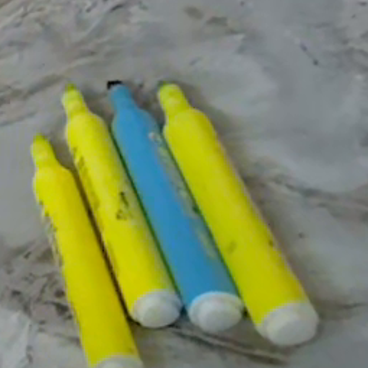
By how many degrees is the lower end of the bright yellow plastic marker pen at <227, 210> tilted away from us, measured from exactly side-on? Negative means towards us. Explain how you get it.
Ends: lower <298, 344>; upper <162, 85>
Axis, upper to lower (right, down, forward): x=0.28, y=0.66, z=-0.69
Result: -43
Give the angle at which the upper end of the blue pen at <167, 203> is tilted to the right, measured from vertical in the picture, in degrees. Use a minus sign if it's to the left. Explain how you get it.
Ends: upper <111, 82>; lower <226, 330>
Result: -25
